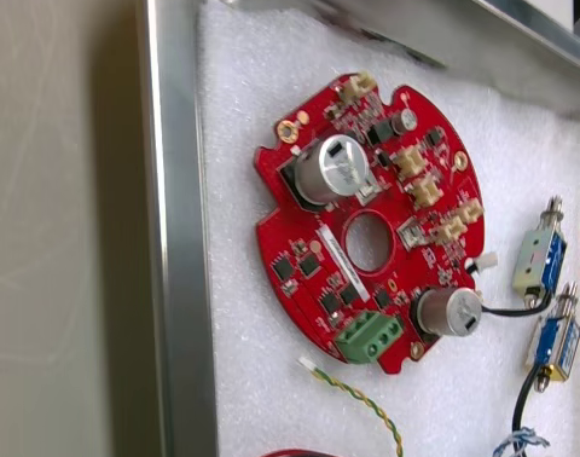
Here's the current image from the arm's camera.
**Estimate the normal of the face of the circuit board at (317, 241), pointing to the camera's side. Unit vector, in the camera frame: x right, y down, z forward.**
[0.49, -0.20, -0.85]

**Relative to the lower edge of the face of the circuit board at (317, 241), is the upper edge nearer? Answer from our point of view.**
No.

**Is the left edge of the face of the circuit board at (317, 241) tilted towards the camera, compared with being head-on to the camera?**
Yes.

